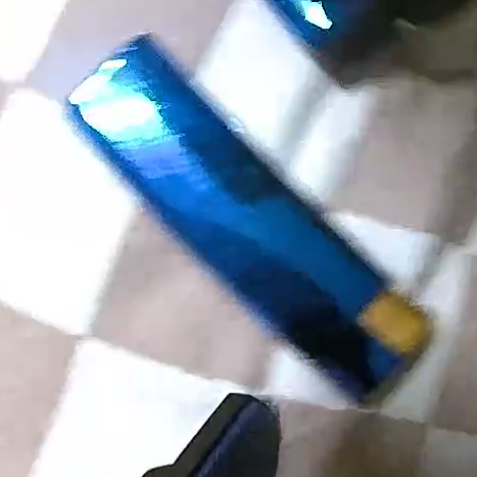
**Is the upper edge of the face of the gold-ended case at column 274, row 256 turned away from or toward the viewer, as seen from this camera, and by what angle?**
9 deg away

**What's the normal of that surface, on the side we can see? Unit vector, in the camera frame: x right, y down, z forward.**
(-0.01, -0.19, -0.98)

